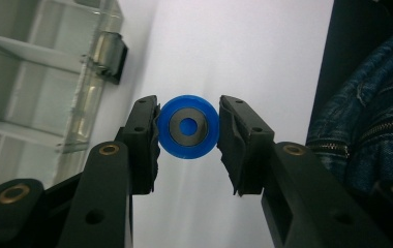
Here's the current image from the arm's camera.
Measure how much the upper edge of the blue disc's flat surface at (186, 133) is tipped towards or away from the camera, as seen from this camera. Towards the camera by 8°
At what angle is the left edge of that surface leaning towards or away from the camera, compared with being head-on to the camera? Towards the camera by 5°
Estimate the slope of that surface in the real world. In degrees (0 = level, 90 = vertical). 9°
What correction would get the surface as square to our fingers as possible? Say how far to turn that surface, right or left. Turn it left by 2°
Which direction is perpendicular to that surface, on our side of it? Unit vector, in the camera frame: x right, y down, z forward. (0.13, 0.09, -0.99)
